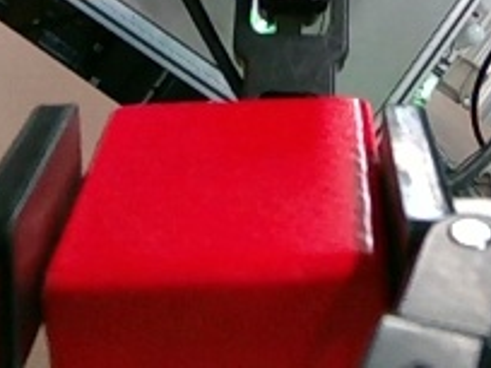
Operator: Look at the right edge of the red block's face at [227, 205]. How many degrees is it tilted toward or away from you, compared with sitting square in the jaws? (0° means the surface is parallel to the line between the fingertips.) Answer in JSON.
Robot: {"direction": "toward", "degrees": 2}
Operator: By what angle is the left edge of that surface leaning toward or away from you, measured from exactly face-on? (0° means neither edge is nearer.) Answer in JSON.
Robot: {"direction": "away", "degrees": 7}
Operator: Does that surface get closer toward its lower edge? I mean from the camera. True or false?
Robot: True
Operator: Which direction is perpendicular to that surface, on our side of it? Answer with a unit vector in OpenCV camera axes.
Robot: (-0.07, -0.81, -0.59)
